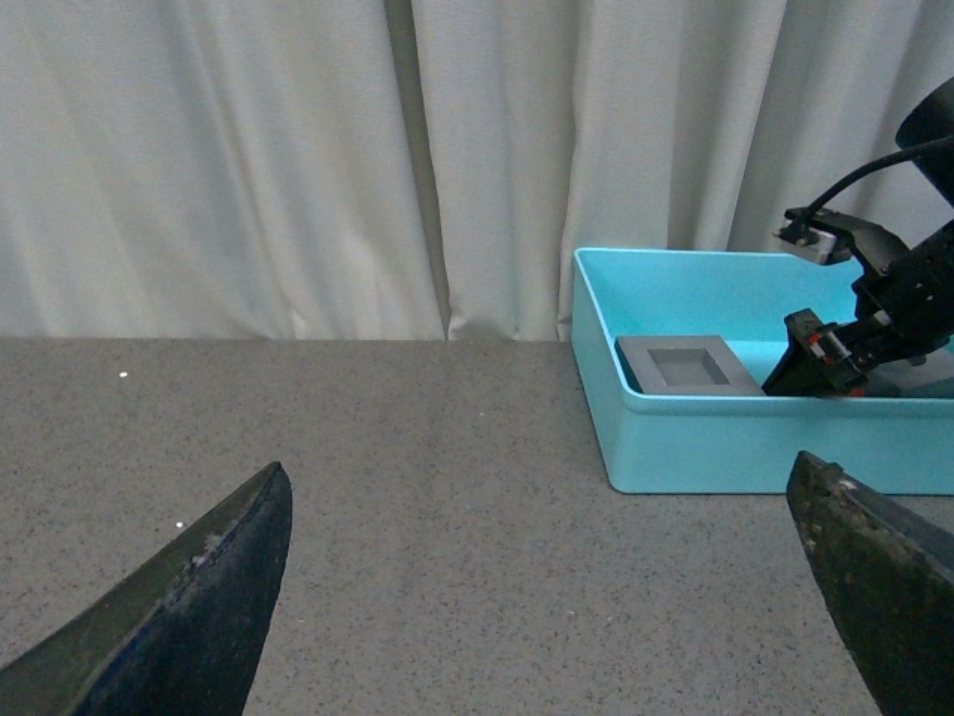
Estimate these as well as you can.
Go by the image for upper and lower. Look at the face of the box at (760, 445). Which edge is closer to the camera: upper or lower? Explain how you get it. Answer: Normal (right, down, forward): x=0.01, y=0.64, z=-0.77
Result: the upper edge
